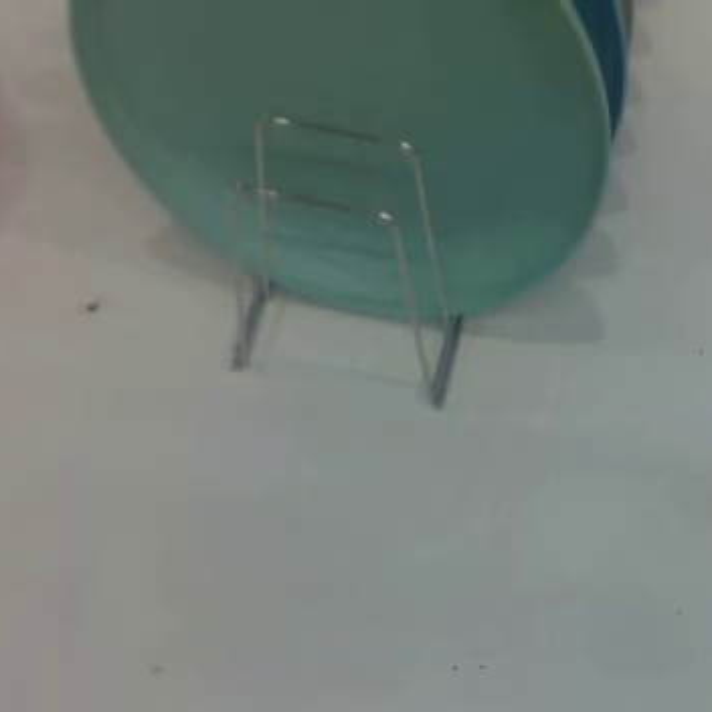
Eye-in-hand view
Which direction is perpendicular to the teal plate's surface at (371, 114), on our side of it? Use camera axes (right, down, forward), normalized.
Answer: [-0.26, 0.68, -0.68]
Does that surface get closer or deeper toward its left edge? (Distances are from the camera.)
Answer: deeper
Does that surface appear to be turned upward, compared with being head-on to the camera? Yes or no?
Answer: no
